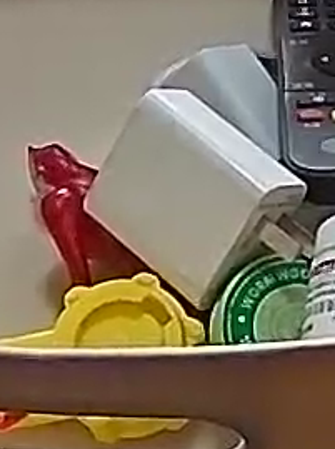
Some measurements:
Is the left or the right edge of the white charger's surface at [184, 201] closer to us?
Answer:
Right
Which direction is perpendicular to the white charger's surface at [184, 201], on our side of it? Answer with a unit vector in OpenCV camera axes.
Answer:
[-0.51, 0.07, -0.86]
